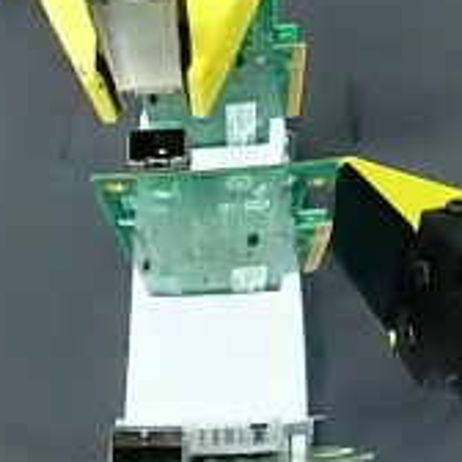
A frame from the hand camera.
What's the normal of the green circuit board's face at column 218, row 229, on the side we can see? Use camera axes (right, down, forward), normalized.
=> [0.06, 0.93, -0.37]
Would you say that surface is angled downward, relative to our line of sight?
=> Yes.
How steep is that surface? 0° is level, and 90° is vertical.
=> 89°.
